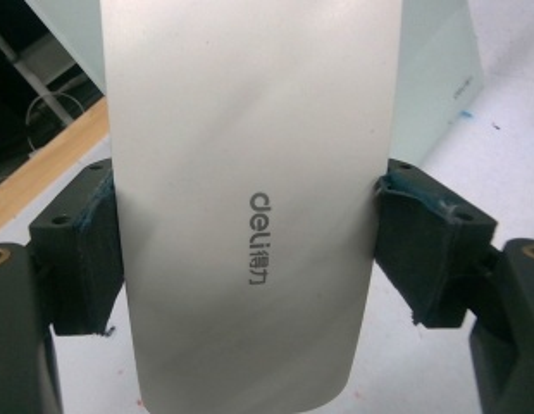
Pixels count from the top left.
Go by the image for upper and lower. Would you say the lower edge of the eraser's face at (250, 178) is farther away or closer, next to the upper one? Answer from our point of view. farther away
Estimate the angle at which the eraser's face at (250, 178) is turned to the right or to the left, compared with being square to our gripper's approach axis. 5° right
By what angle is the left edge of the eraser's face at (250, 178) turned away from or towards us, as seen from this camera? 9° towards
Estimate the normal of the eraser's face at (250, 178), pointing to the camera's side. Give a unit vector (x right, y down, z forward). x=0.19, y=0.29, z=-0.94
